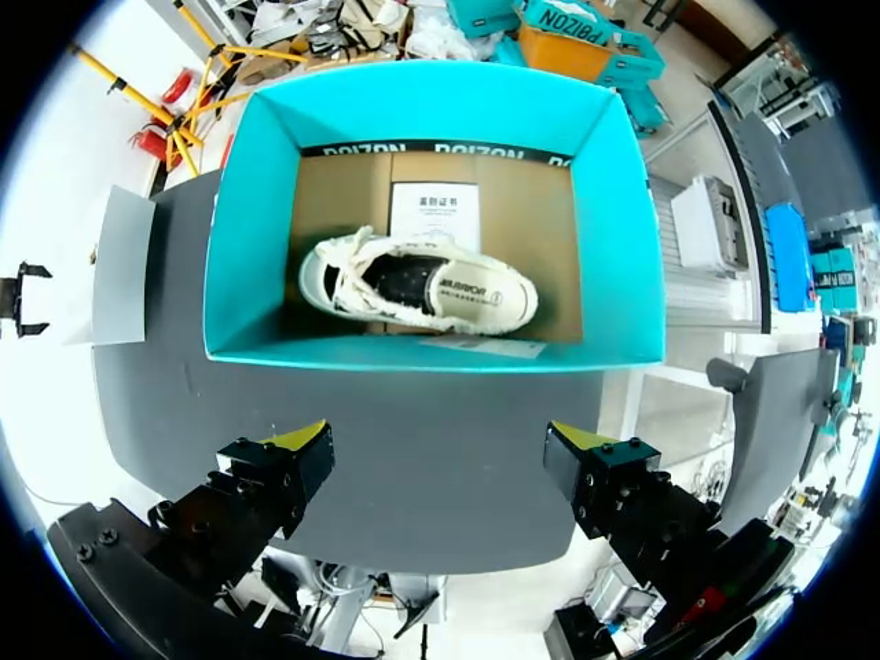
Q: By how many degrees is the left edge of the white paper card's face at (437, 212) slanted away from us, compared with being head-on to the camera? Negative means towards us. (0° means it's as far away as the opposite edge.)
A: 1
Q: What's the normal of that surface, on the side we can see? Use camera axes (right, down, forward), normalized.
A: x=-0.01, y=0.04, z=-1.00
